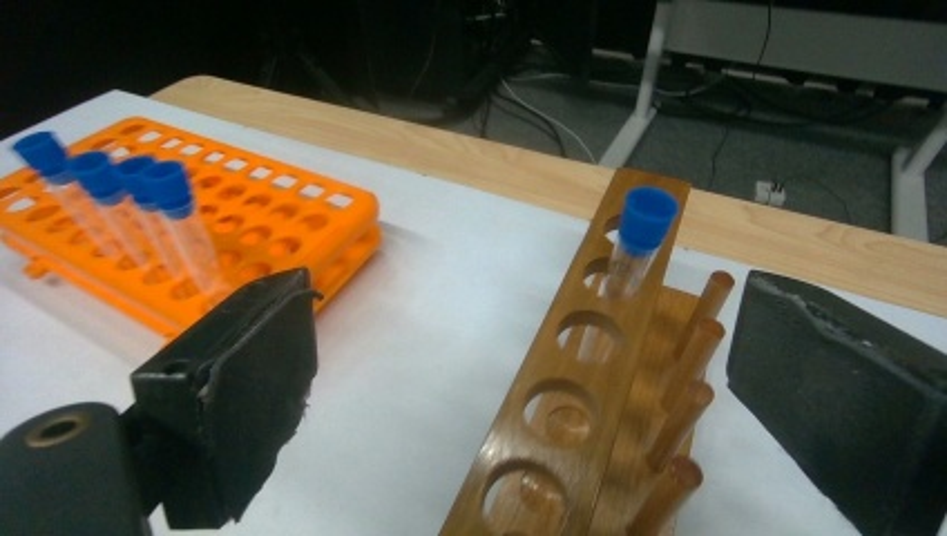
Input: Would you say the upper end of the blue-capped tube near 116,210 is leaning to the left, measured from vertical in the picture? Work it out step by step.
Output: Ends: upper 85,153; lower 144,264
Result: Yep.
